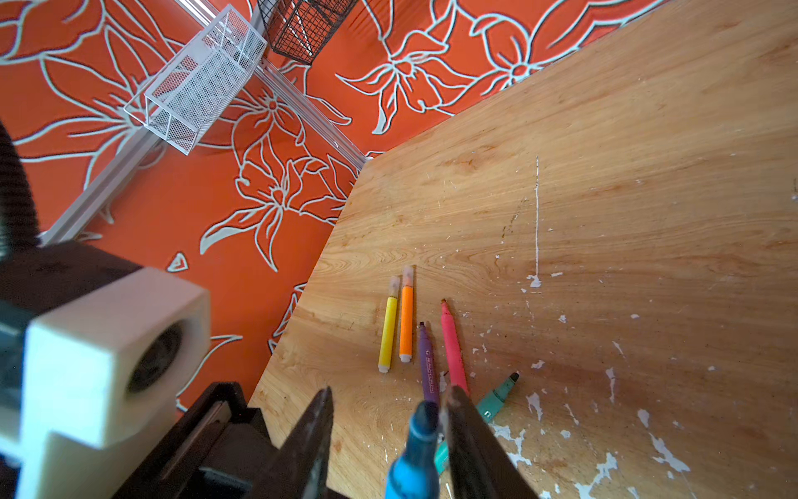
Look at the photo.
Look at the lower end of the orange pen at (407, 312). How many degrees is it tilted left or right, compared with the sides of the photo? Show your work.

Ends: lower (405, 362); upper (408, 265)
Result: 2 deg left

